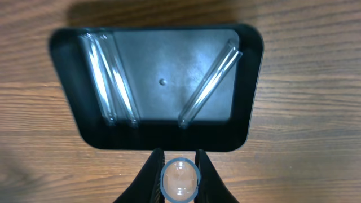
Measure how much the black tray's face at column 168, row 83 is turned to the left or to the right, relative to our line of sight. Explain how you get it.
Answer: Normal (right, down, forward): (-0.04, 0.46, -0.89)
Result: left by 6 degrees
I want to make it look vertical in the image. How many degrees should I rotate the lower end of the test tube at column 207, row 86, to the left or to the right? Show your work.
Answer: Ends: lower column 178, row 126; upper column 239, row 43
Result: turn it right by 36 degrees
